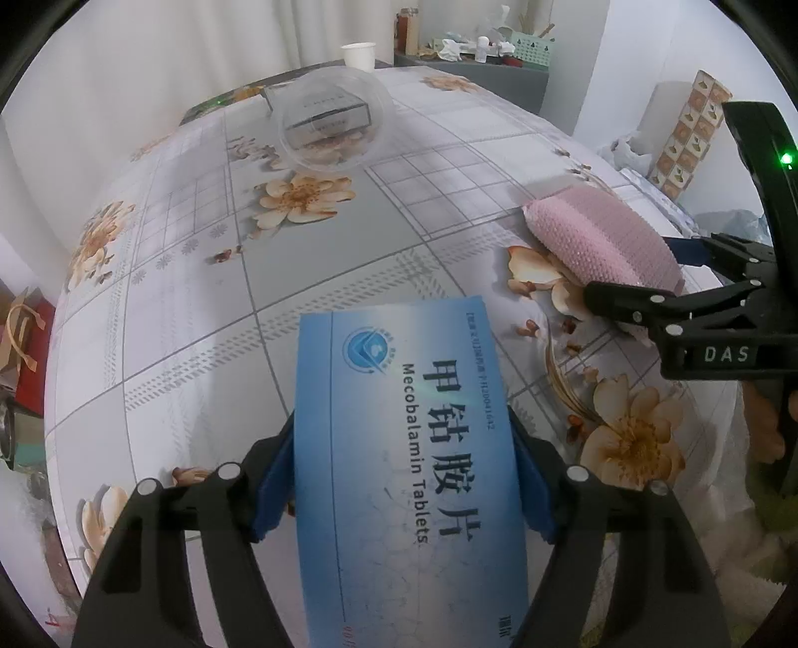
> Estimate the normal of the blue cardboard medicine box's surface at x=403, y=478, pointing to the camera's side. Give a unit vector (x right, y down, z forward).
x=-0.04, y=-0.53, z=-0.85
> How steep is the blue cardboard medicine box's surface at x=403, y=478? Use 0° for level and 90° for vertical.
3°
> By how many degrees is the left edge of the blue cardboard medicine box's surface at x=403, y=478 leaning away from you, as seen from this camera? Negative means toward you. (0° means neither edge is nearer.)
1
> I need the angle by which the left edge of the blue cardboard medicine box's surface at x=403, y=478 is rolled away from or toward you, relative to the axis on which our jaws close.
Away by 3°
